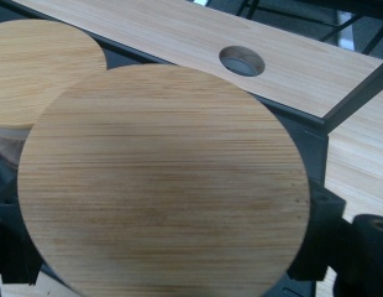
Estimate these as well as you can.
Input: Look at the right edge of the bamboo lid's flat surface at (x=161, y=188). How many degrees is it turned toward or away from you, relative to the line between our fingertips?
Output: 0°
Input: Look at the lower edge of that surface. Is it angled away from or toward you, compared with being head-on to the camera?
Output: toward me
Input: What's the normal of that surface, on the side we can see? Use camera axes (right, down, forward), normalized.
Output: x=0.22, y=-0.49, z=-0.84
